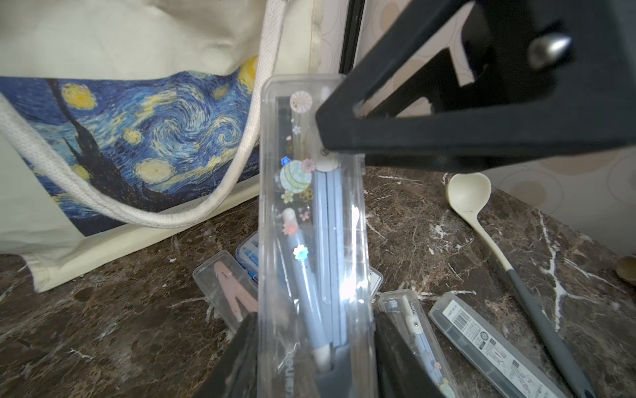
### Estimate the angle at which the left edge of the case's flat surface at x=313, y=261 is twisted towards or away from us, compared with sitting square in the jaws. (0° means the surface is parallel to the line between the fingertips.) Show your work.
Normal (right, down, forward): x=-0.01, y=-0.20, z=-0.98
Line between the fingertips: x=1.00, y=0.00, z=0.01
Result: 1° away from us

